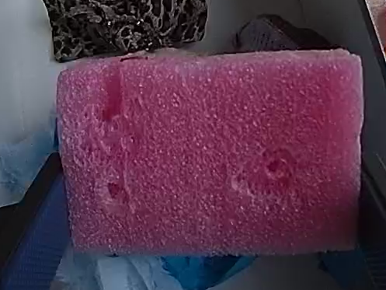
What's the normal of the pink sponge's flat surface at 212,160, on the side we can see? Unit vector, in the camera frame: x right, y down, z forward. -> (-0.10, 0.19, -0.98)
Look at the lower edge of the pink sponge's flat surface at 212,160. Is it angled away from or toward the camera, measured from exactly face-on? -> Away from the camera.
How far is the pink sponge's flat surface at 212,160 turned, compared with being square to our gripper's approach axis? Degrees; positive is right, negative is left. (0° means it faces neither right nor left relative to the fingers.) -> -4
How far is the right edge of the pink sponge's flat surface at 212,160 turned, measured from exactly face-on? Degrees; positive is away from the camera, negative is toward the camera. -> -3
